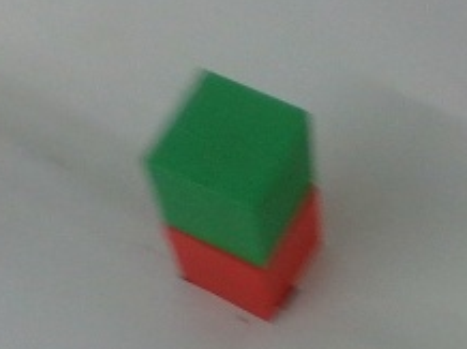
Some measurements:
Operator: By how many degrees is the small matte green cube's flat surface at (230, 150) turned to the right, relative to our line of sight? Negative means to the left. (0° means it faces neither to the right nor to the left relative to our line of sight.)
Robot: -8
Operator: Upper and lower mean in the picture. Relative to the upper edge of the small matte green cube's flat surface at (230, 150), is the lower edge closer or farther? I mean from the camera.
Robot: Closer
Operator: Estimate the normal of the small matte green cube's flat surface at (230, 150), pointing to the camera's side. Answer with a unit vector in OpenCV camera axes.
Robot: x=-0.11, y=-0.50, z=-0.86
